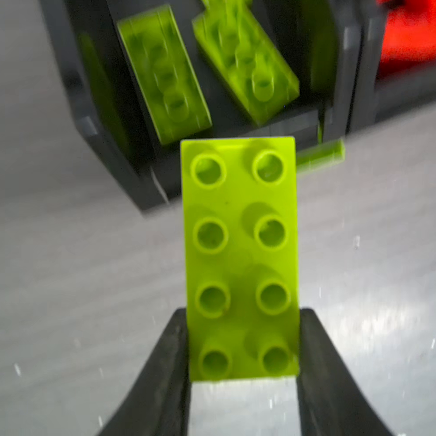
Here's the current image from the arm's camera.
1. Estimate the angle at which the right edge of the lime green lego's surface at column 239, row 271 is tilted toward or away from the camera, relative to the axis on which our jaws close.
2° away from the camera
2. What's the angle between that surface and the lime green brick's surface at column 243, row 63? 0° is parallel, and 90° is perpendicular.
7°
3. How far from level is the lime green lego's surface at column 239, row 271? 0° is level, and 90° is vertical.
3°
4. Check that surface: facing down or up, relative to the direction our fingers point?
up
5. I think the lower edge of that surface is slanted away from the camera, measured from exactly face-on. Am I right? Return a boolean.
true
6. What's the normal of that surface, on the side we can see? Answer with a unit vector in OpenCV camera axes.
[-0.02, 0.18, -0.98]
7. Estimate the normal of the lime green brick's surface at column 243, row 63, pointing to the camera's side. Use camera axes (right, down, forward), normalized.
[-0.11, 0.09, -0.99]
